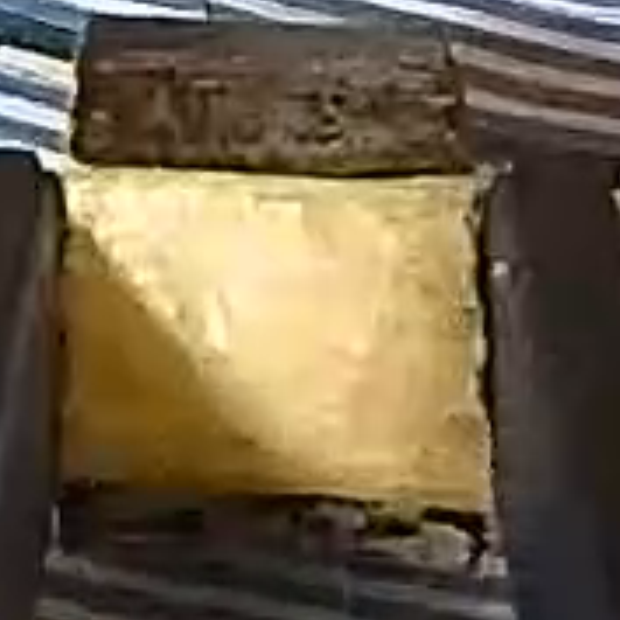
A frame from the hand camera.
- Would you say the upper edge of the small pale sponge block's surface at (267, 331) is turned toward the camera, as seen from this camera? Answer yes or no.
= yes
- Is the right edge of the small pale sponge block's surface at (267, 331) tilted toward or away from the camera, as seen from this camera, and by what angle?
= 0 degrees
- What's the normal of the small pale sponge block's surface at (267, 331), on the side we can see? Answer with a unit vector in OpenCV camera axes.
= (0.02, 0.26, -0.97)
